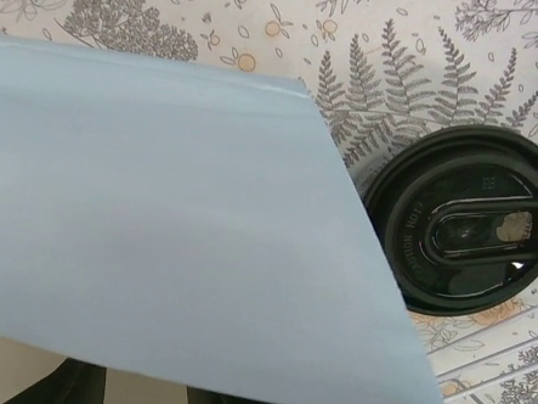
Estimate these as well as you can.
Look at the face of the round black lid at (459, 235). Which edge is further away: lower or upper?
The lower edge.

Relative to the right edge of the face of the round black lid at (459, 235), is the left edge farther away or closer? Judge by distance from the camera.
Closer.

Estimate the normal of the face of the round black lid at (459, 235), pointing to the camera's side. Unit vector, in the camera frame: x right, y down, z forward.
(0.07, 0.15, -0.99)

